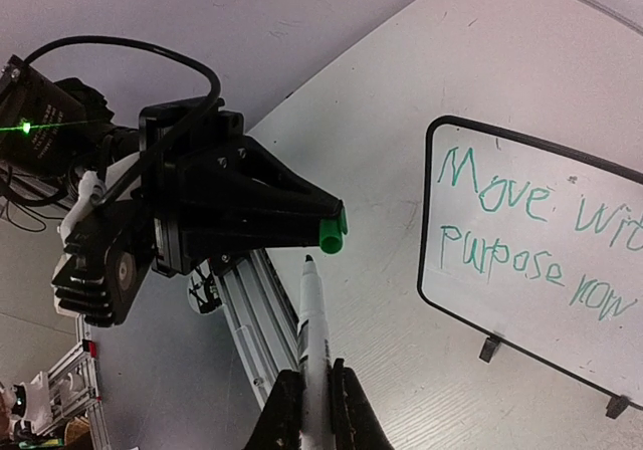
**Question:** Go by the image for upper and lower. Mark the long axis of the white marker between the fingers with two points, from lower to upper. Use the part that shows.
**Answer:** <318, 449> and <310, 255>

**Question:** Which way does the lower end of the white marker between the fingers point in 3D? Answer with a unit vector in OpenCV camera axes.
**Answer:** (0.05, 0.51, -0.86)

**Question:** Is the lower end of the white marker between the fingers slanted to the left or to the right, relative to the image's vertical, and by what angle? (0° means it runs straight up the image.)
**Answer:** 2 degrees right

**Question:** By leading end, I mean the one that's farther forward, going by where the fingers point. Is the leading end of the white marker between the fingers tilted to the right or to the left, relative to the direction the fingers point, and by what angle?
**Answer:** 2 degrees left

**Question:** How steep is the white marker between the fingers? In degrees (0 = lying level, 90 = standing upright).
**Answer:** 29 degrees

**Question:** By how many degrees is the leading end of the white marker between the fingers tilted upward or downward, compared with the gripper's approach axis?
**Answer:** 2 degrees up

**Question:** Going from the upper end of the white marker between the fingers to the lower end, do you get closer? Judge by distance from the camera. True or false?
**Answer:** true

